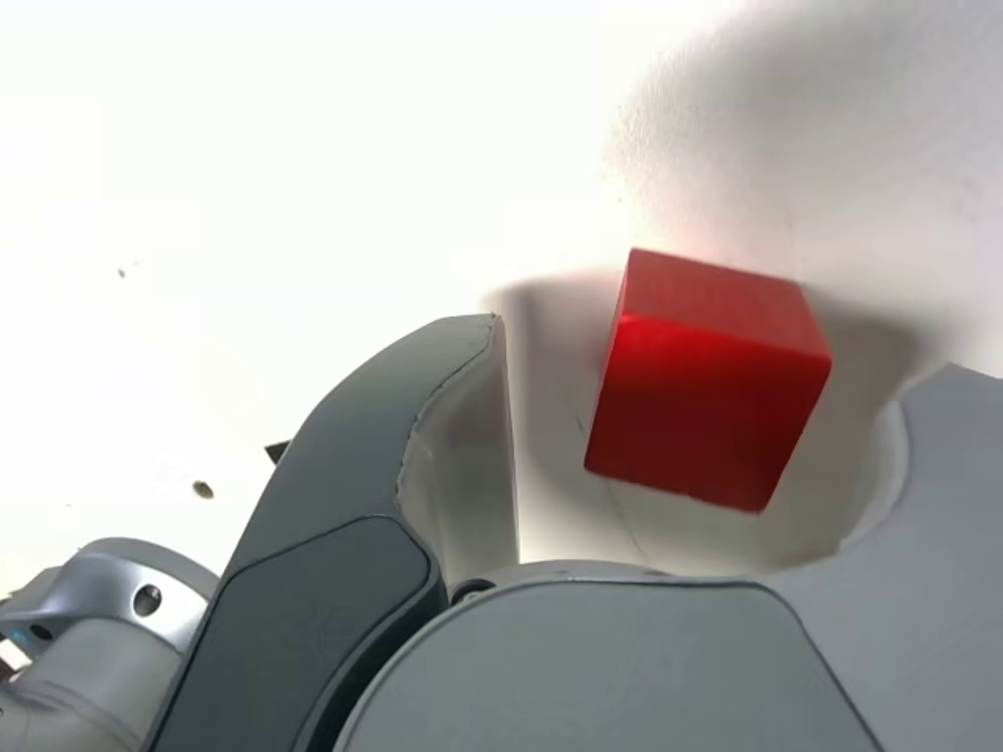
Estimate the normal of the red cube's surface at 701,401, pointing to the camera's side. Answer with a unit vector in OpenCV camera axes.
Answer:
x=-0.26, y=0.41, z=-0.87
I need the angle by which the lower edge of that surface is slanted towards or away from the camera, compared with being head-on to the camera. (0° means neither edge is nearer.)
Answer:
Away by 26°
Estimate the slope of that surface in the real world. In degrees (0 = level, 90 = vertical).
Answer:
5°
